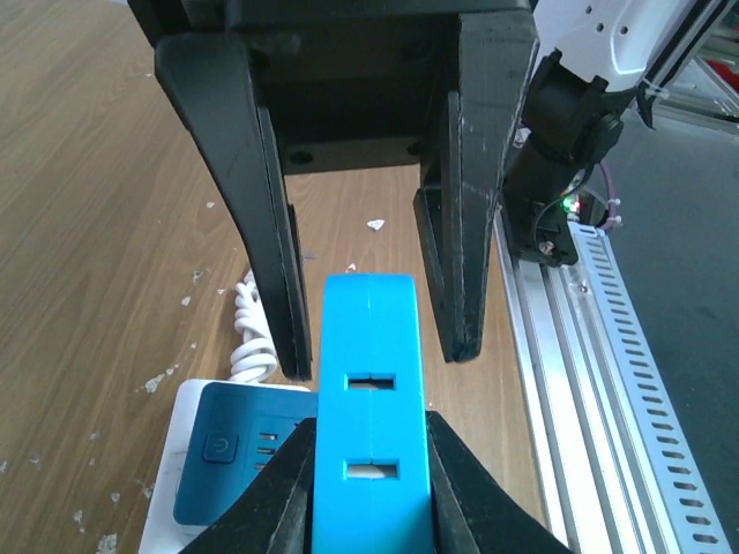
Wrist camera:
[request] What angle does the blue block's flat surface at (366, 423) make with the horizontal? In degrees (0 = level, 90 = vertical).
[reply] 18 degrees.
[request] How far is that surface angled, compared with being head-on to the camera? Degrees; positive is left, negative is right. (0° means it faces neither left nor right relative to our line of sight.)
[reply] -1
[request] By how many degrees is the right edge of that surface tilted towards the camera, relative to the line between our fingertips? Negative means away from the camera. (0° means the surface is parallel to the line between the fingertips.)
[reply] -2
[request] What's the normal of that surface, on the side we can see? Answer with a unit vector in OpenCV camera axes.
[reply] [0.02, -0.43, -0.90]
